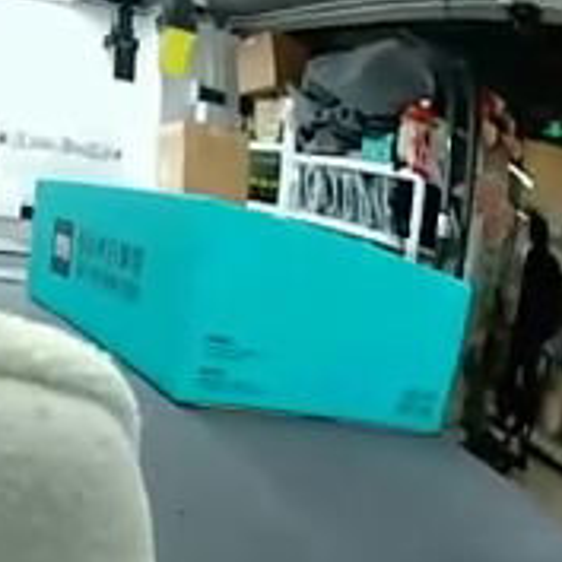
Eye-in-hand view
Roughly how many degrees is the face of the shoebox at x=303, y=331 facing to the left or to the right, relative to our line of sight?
To the right by 39°.
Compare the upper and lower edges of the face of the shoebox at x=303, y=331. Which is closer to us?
The upper edge.
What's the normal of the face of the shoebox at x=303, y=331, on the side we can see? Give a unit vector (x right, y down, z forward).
[0.59, 0.21, -0.78]
